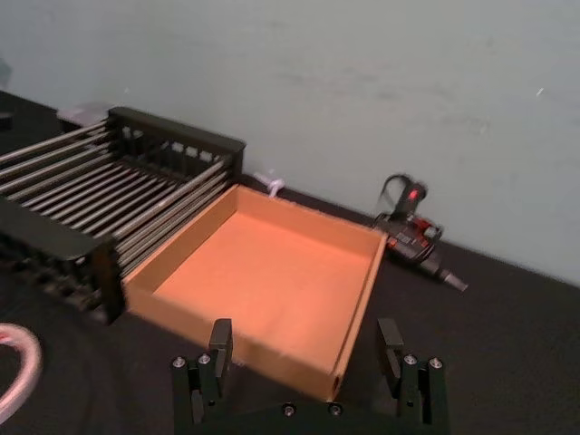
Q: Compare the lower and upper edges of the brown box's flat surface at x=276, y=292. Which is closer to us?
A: lower
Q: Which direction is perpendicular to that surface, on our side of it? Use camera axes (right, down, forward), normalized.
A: (0.11, -0.82, -0.56)
